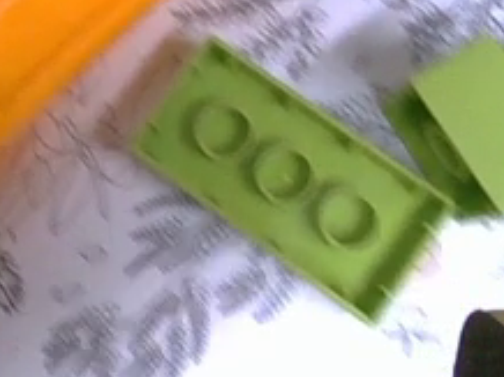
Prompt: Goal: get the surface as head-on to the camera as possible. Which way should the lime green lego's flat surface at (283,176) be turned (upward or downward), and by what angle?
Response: Turn it downward by 5 deg.

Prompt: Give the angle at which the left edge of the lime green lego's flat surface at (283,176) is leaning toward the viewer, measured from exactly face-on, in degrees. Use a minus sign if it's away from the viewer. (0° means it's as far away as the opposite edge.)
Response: 5

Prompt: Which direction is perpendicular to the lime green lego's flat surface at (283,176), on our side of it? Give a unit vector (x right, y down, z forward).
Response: [0.05, -0.07, -1.00]

